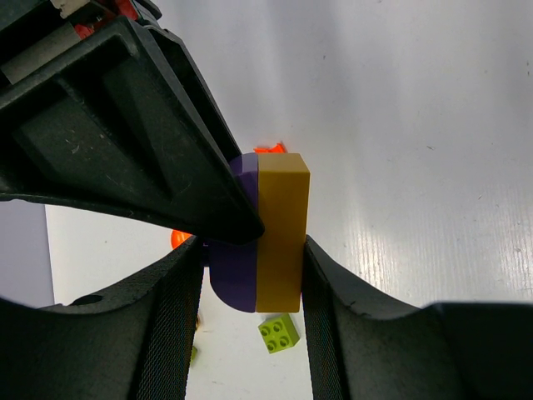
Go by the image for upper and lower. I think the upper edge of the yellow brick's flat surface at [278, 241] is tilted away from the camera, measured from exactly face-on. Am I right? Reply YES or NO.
NO

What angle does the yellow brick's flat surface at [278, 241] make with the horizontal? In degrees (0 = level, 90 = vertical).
31°

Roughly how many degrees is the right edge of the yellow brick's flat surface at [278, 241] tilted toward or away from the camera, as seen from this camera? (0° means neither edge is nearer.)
3° away

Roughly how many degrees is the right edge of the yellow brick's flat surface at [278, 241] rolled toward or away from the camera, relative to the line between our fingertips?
1° away

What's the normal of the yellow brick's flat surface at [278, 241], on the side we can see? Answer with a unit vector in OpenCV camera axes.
[0.02, 0.32, -0.95]

